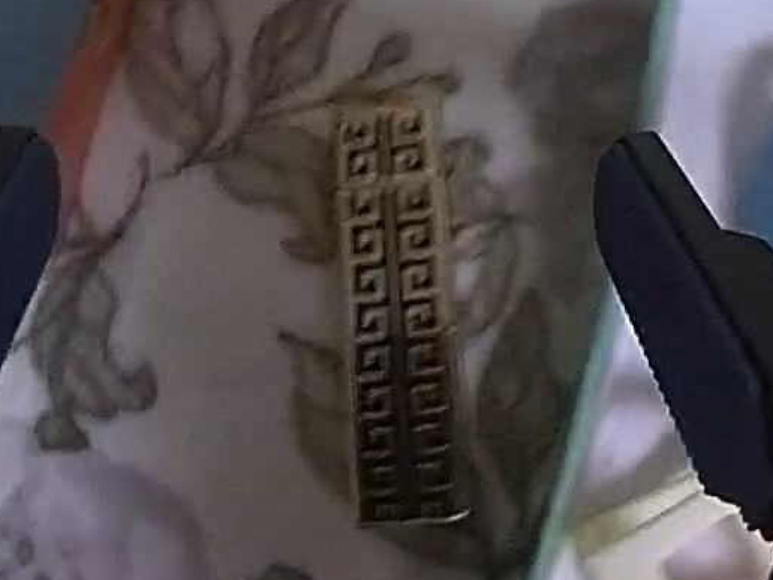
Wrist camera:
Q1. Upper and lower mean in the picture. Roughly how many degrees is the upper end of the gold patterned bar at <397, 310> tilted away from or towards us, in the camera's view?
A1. Away by 5 deg

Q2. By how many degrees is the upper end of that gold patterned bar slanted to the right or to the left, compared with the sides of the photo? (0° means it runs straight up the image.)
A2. Left by 4 deg

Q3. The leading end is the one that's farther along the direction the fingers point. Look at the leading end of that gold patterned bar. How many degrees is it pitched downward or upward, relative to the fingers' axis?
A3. Up by 45 deg

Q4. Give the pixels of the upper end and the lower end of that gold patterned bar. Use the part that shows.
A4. <379, 83> and <413, 533>

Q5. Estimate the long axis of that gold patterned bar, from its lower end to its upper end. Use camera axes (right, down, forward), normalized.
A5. (-0.08, -0.99, 0.10)

